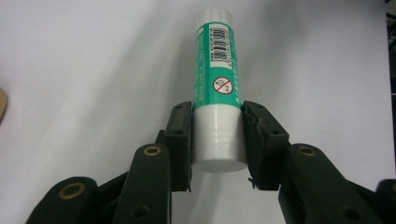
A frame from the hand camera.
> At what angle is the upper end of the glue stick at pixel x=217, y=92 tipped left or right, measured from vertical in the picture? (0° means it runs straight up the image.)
3° left.
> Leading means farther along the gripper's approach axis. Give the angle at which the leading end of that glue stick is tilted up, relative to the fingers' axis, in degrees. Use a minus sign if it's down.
45
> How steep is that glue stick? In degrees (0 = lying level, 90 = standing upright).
6°.
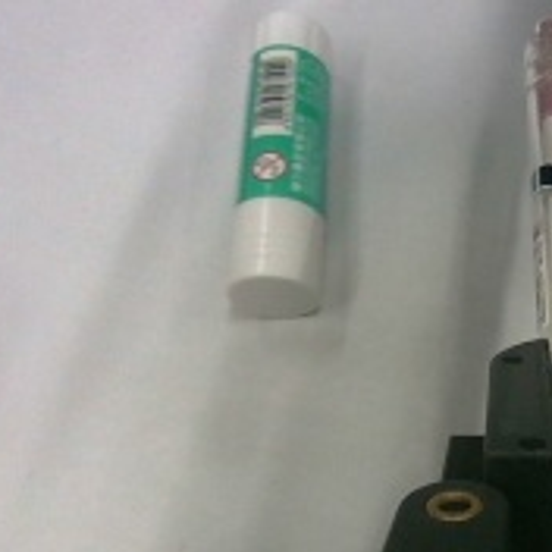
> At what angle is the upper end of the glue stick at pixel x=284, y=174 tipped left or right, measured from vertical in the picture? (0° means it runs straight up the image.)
5° right.
